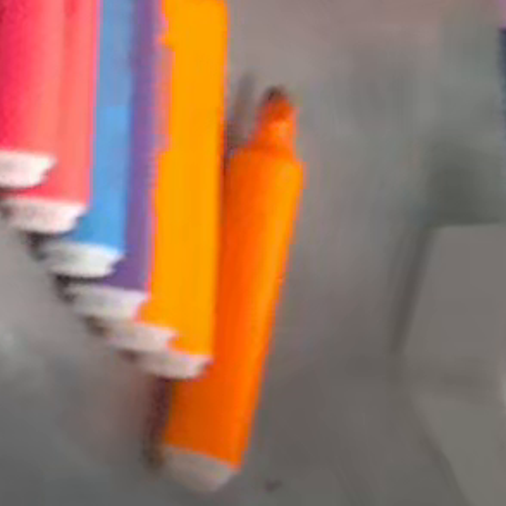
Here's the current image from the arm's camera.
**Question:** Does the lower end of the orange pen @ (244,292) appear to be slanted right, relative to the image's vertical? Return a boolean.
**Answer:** false

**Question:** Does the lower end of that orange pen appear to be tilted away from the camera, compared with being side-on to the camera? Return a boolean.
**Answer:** false

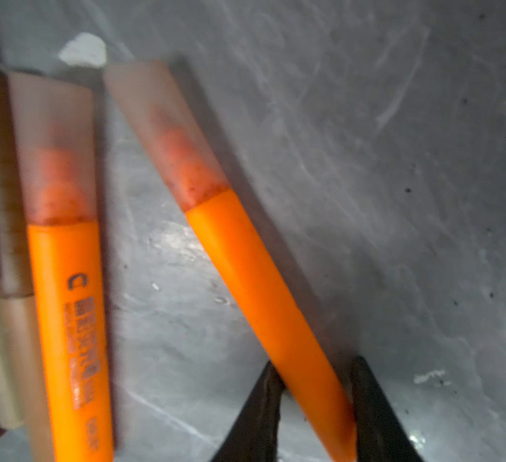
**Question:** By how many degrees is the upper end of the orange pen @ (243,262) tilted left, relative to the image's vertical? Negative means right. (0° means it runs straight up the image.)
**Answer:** 30

